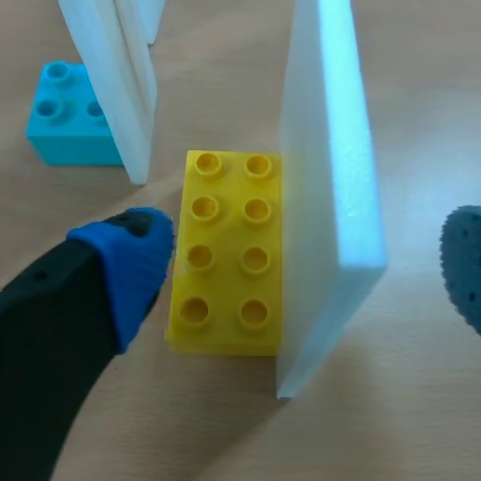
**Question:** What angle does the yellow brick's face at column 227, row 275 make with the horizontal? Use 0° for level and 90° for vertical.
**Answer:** 1°.

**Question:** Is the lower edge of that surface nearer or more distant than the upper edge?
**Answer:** Nearer.

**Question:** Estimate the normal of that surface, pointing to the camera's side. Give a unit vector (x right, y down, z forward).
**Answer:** x=0.01, y=-0.36, z=-0.93

